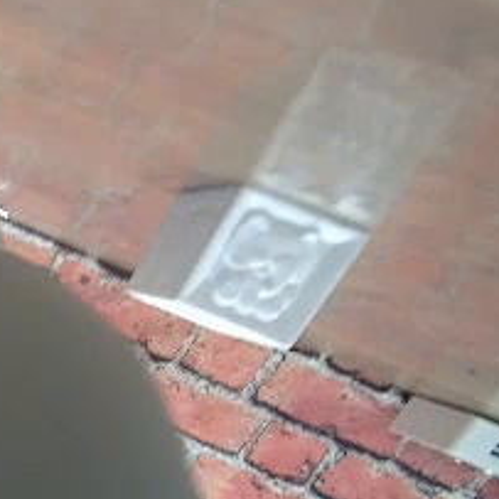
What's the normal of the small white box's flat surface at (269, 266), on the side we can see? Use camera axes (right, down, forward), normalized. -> x=0.44, y=0.09, z=-0.89
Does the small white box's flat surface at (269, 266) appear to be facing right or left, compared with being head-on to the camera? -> Right
